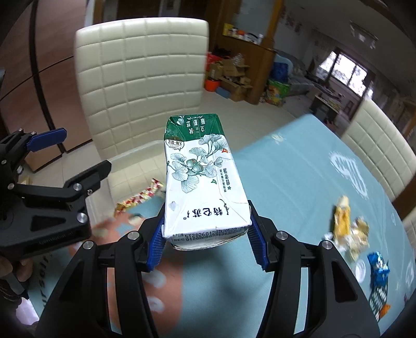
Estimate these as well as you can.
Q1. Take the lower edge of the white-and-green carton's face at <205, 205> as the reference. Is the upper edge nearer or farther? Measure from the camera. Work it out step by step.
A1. Normal (right, down, forward): (0.10, -0.67, -0.74)
Result: farther

